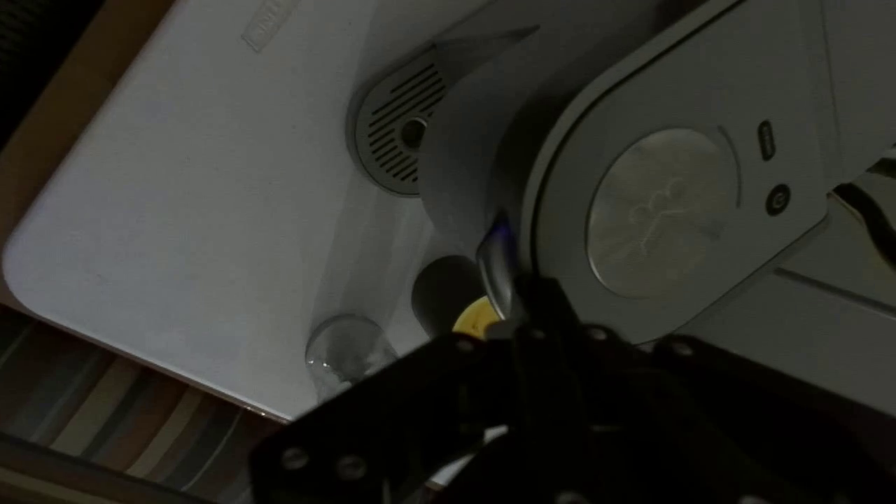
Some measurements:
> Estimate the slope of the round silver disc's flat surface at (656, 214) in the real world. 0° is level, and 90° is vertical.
3 degrees
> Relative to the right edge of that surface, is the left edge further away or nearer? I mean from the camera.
nearer
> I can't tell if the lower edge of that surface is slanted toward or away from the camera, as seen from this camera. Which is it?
away
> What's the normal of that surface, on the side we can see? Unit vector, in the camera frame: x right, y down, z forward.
[0.32, 0.32, -0.89]
